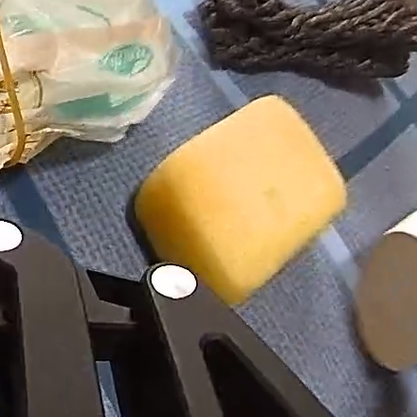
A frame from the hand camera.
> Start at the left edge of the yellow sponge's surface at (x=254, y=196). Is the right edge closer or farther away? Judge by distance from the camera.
Farther away.
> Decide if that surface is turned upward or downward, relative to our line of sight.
Upward.
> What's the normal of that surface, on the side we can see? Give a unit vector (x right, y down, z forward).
x=0.51, y=-0.40, z=-0.76
